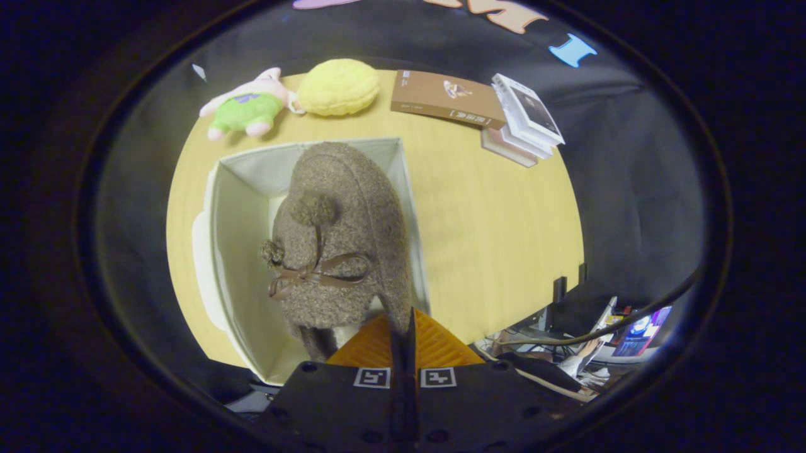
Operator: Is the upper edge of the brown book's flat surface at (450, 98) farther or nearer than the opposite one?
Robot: Farther
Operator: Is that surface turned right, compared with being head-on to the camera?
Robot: Yep
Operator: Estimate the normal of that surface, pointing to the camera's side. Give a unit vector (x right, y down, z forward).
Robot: [0.10, -0.14, -0.98]
